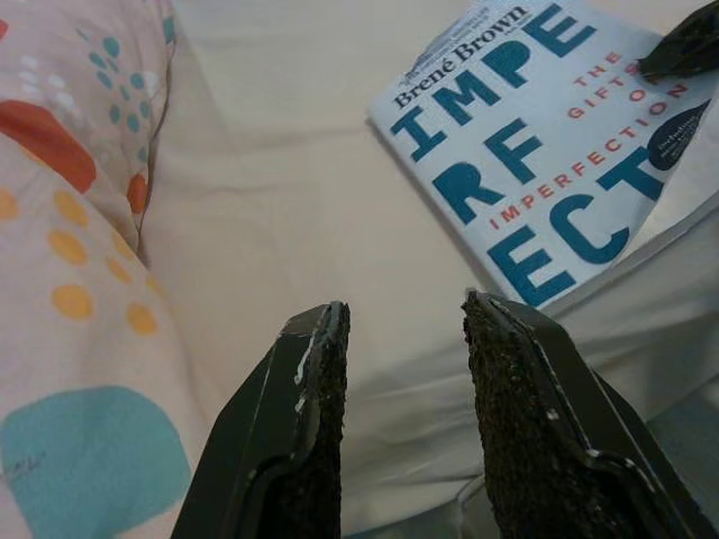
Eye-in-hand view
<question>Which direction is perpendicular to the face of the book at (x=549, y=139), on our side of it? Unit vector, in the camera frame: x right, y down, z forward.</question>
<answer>x=-0.38, y=-0.40, z=-0.84</answer>
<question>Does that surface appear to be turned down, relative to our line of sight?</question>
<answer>no</answer>
